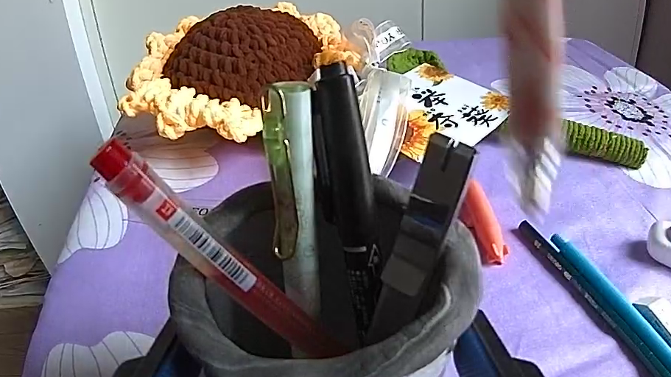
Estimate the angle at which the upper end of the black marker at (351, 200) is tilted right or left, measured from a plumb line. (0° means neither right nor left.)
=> 8° left.
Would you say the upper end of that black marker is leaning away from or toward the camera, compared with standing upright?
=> Away from the camera.
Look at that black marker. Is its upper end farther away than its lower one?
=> Nope.
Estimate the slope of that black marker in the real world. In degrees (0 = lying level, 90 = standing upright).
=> 64°.
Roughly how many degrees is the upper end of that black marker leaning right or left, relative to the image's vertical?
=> 9° left.
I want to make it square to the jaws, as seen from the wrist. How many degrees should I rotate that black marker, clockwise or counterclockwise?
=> Turn it 10° clockwise.
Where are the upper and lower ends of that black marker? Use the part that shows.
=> (328, 63) and (373, 338)
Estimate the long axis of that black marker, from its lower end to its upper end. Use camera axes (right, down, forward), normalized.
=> [-0.16, -0.97, -0.19]
